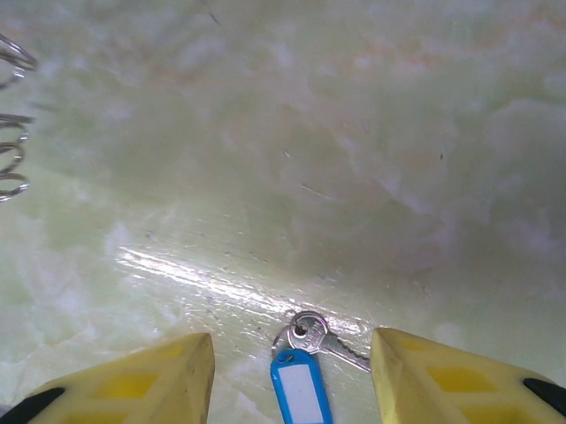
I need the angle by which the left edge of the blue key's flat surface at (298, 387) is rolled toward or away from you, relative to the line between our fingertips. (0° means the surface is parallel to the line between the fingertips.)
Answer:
7° away from me.
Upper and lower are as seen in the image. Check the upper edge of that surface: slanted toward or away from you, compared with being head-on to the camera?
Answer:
Toward me.
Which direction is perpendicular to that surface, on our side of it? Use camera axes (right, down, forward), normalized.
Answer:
(-0.14, 0.13, -0.98)
